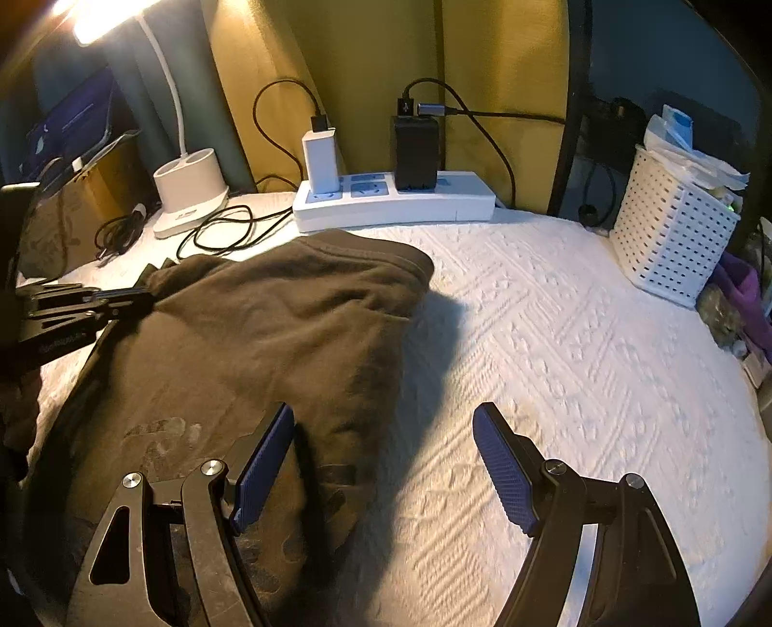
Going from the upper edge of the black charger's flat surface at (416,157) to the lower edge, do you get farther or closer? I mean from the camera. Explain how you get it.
Normal (right, down, forward): [0.10, 0.71, -0.69]
Result: Farther.
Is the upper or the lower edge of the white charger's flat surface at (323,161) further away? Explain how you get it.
Normal (right, down, forward): [0.09, 0.70, -0.71]
Result: The lower edge.
